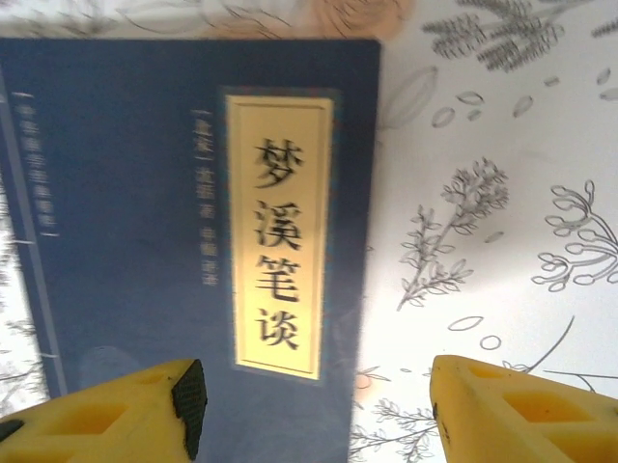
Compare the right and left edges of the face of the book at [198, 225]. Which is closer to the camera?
The right edge

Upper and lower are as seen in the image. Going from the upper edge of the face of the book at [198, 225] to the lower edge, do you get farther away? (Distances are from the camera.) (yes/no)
Yes

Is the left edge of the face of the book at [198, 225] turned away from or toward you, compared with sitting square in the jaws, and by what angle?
7 deg away from me

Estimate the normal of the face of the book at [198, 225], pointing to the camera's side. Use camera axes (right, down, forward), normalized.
(-0.12, 0.34, -0.93)

